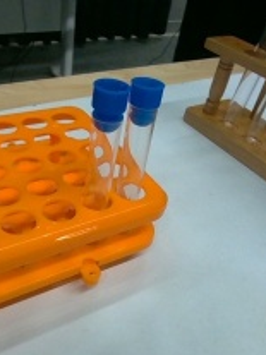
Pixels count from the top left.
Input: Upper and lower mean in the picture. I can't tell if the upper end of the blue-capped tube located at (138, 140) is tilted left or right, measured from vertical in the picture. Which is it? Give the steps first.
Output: Ends: upper (150, 77); lower (125, 198)
Result: right
